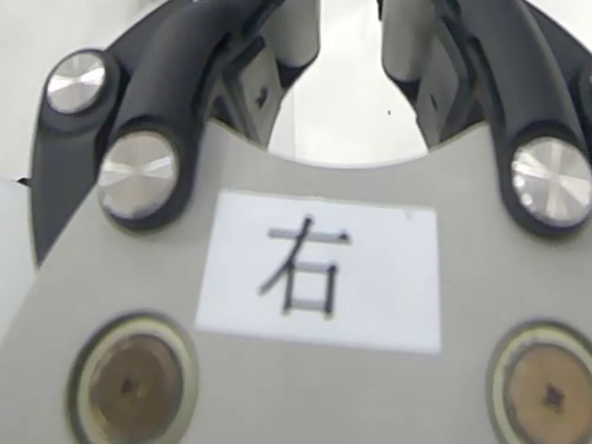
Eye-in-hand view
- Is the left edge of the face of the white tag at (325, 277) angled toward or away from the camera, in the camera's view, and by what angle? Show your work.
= Normal (right, down, forward): x=-0.04, y=-0.26, z=-0.96
Result: 0°
